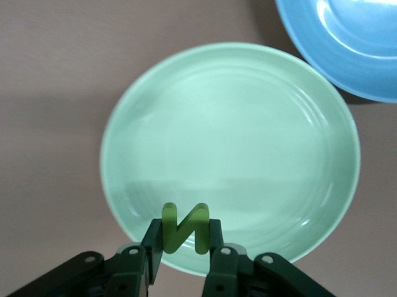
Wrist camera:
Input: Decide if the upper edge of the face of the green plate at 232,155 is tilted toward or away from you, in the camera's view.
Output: Toward
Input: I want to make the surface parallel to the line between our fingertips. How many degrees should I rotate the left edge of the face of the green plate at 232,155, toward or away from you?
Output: Turn it toward me by 2 deg
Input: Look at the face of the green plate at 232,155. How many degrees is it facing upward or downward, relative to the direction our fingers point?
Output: Down by 14 deg
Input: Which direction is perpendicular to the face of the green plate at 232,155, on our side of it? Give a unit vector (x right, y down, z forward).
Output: (-0.04, 0.32, -0.95)
